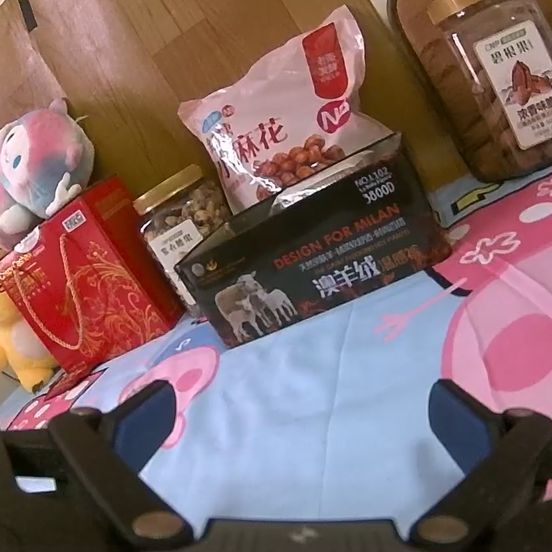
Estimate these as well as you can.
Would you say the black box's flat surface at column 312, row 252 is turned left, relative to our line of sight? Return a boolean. True
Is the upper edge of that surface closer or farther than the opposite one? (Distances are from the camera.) Closer.
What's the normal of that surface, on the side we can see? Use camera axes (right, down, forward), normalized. [-0.26, 0.39, -0.88]
